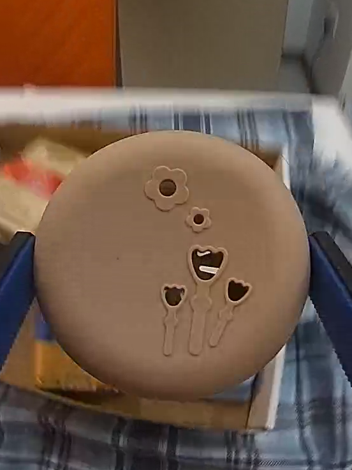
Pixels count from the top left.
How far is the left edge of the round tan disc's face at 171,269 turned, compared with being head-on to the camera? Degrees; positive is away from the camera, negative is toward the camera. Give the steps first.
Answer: Normal (right, down, forward): [0.00, -0.29, -0.96]
Result: 0
